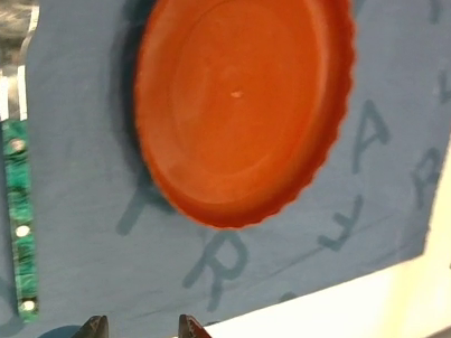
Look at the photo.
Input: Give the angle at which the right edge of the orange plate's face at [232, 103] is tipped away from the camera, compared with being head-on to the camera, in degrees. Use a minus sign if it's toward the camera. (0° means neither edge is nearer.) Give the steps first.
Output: Normal (right, down, forward): x=0.64, y=0.19, z=-0.74
Result: 41
